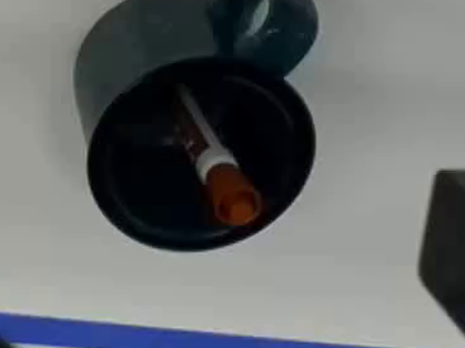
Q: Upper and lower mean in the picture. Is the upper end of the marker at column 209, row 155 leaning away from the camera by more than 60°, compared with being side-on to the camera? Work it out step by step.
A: Ends: upper column 172, row 89; lower column 247, row 224
Axis, lower to upper (right, down, forward): (-0.32, -0.58, 0.75)
Result: no
